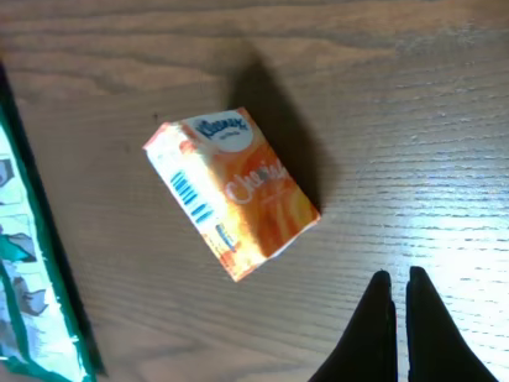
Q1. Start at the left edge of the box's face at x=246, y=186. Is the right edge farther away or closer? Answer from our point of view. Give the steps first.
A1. Normal (right, down, forward): (0.58, -0.42, -0.70)
Result: Farther away

